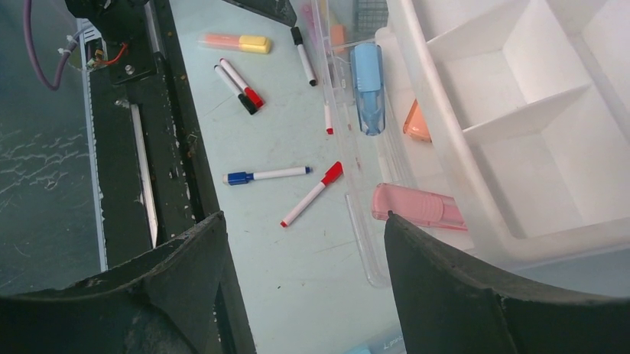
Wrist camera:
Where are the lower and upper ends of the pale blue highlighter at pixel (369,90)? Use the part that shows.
(373,135) and (365,43)
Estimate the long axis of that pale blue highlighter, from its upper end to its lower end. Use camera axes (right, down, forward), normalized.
[0.04, 0.97, -0.25]
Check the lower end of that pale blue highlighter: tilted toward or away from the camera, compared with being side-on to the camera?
Toward the camera
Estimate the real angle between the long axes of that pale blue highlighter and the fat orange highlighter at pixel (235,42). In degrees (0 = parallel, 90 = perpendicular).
72°
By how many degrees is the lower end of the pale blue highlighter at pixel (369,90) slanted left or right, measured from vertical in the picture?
Right by 5°
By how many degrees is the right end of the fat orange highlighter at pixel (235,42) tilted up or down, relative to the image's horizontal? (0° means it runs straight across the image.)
Down by 6°
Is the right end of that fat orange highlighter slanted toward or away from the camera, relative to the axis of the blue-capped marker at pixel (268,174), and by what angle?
Toward the camera by 22°
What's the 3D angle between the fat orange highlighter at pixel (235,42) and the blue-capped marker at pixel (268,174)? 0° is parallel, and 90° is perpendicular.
25°
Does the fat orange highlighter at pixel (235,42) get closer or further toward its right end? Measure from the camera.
Closer
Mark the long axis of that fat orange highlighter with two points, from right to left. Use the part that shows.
(271,46) and (199,39)
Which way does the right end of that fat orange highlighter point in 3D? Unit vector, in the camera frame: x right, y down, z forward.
[0.93, 0.21, -0.29]
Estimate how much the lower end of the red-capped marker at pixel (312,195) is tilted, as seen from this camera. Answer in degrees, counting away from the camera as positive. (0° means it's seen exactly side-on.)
-6
